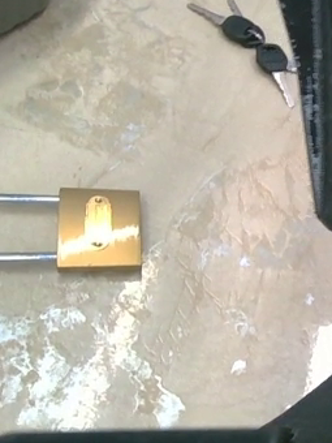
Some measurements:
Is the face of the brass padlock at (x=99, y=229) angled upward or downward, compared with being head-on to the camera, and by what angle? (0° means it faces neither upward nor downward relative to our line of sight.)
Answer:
28 deg up.
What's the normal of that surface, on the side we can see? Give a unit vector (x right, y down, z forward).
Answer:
x=0.04, y=-0.48, z=-0.88
